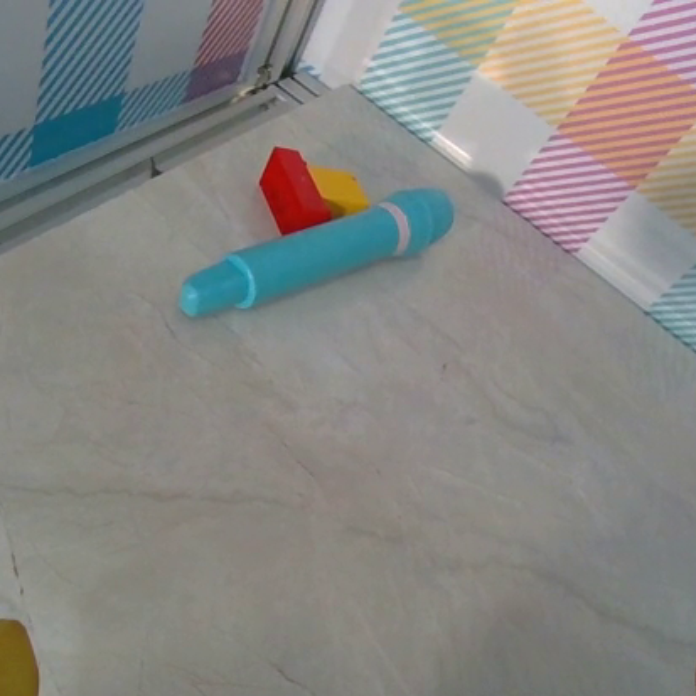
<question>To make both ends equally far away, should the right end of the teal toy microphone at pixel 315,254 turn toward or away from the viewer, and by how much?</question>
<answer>Turn it toward the viewer by 44 degrees.</answer>
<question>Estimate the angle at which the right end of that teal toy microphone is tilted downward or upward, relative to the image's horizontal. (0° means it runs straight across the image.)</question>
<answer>Up by 19 degrees.</answer>
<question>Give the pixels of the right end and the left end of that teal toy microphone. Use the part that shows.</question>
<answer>452,206 and 179,303</answer>
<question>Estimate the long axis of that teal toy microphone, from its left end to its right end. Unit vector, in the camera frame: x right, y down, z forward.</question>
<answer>(0.68, -0.34, 0.65)</answer>
